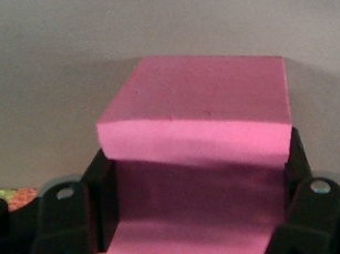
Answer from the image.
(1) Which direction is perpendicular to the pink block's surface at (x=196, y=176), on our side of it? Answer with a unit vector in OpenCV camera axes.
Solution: x=-0.21, y=0.51, z=-0.84
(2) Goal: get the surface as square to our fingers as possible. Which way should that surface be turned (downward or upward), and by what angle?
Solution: Turn it 6 degrees up
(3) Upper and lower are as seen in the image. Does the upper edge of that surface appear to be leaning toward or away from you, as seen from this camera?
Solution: Toward
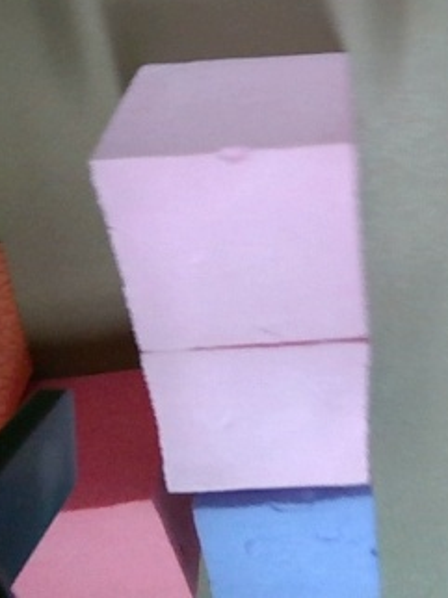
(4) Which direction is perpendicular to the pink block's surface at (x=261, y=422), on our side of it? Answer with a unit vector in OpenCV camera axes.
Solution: x=-0.09, y=0.64, z=-0.77
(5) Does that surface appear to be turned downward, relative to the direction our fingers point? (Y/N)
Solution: Y
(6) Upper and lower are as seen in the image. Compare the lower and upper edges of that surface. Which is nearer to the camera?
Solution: Upper
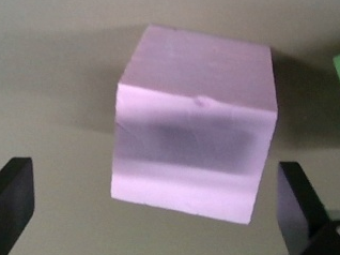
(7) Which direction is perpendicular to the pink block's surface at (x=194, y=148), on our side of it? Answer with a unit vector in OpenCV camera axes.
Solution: x=-0.15, y=0.57, z=-0.81
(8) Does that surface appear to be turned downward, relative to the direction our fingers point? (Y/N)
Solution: Y
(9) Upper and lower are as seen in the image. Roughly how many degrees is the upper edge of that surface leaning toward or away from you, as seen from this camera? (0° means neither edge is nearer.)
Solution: 38 degrees toward
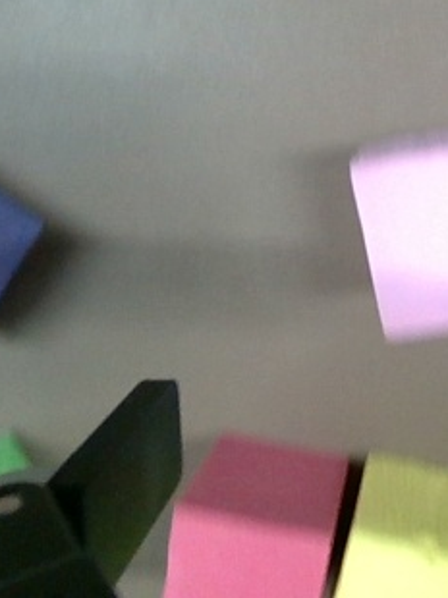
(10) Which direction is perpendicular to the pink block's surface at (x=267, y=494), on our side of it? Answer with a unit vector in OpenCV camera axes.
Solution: x=0.13, y=-0.92, z=-0.36
